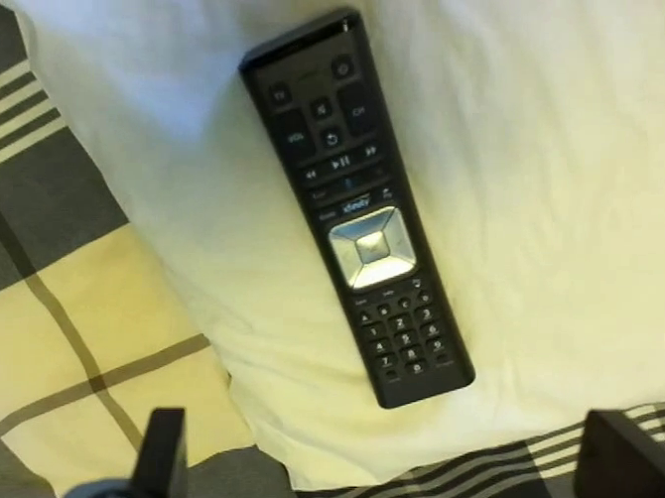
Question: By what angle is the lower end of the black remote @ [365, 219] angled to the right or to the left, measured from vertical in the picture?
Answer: right by 22°

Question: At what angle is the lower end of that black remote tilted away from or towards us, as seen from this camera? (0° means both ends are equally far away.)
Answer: away by 23°

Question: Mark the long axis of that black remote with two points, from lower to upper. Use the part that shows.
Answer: [435, 396] and [291, 31]

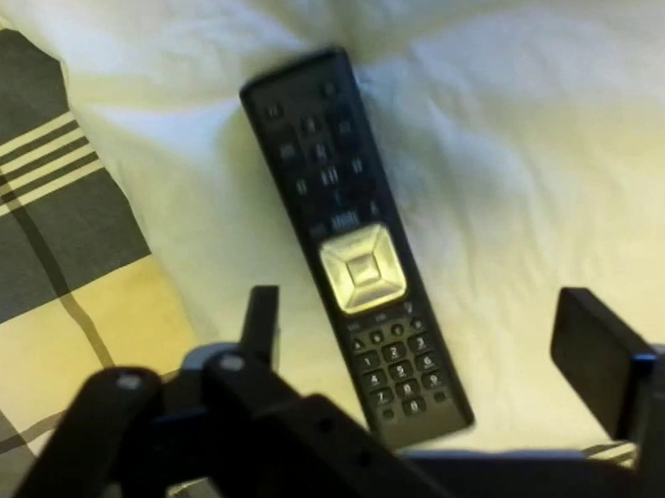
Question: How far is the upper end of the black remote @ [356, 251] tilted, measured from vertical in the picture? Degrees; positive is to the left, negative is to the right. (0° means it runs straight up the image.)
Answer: 22

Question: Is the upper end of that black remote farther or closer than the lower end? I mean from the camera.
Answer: closer

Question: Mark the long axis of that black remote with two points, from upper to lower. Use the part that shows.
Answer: [283, 66] and [431, 439]

